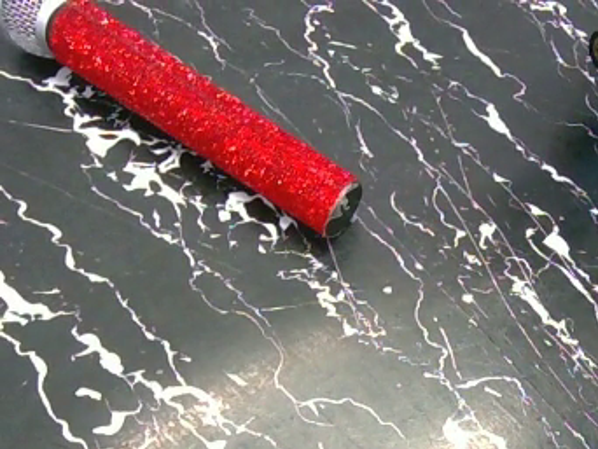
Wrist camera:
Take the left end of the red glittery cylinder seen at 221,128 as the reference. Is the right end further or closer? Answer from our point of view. Closer
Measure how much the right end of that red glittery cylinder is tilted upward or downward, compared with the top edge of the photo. 34 degrees down
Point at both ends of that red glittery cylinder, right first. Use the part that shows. 351,215 and 53,15
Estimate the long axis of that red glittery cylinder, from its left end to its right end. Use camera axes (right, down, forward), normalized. [0.77, 0.51, -0.39]
